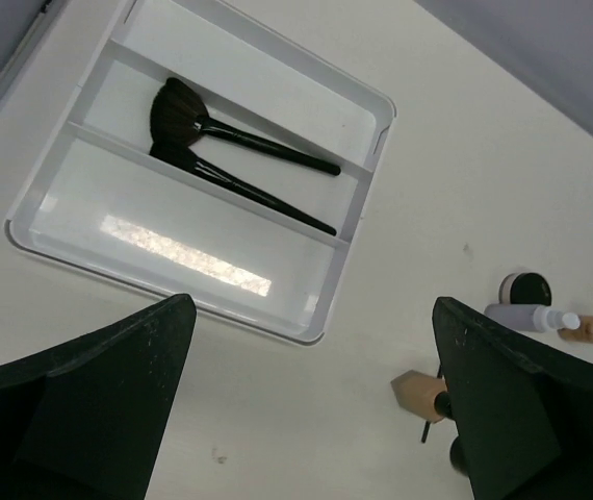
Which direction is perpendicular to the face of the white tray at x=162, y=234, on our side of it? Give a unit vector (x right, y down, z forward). x=0.29, y=-0.09, z=-0.95
